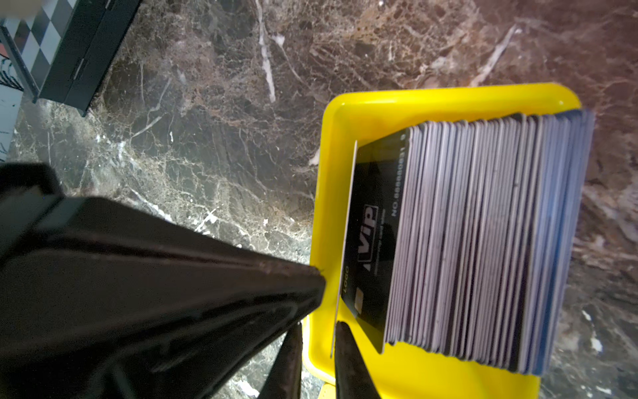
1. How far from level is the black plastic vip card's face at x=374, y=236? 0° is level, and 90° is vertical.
50 degrees
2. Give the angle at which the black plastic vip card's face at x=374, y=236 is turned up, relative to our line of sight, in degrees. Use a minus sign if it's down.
4
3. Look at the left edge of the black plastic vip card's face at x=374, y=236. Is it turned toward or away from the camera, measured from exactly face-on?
Away
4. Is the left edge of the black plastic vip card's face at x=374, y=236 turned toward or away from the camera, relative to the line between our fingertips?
Away
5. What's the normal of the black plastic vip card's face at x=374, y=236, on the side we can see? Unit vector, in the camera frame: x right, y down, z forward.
x=-0.94, y=-0.10, z=-0.33
